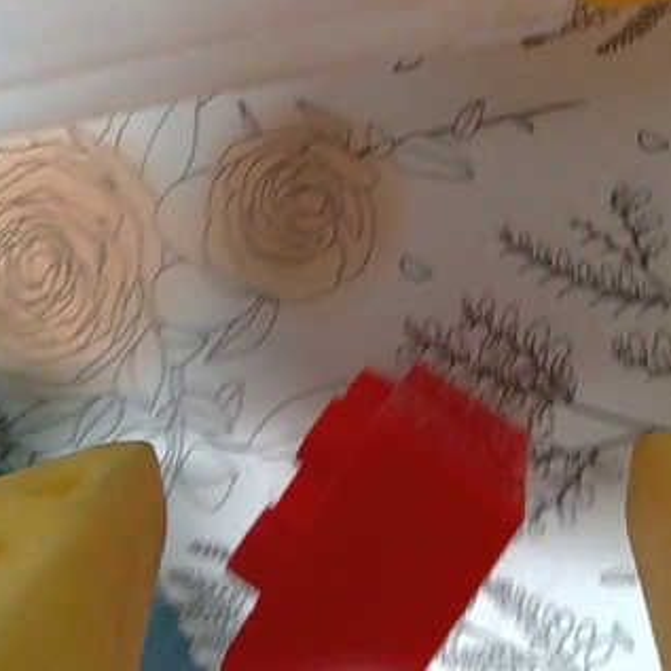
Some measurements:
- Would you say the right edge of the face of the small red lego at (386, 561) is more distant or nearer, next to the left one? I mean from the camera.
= nearer
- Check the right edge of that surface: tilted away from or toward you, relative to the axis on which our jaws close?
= toward
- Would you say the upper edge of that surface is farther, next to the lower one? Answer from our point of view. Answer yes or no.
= no
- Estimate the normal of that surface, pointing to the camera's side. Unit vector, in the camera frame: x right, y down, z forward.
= x=-0.26, y=0.13, z=-0.96
